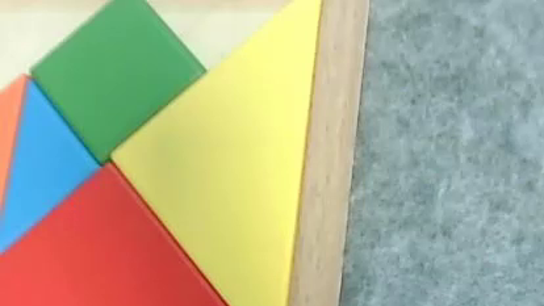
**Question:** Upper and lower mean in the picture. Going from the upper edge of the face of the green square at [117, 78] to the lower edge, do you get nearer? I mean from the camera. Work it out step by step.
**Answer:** Normal (right, down, forward): (-0.32, -0.41, -0.85)
Result: Yep

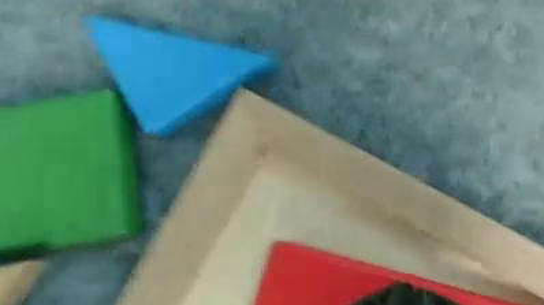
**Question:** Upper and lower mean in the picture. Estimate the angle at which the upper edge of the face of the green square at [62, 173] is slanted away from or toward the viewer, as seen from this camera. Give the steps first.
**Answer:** Normal (right, down, forward): (-0.29, -0.13, -0.95)
Result: 6 deg away

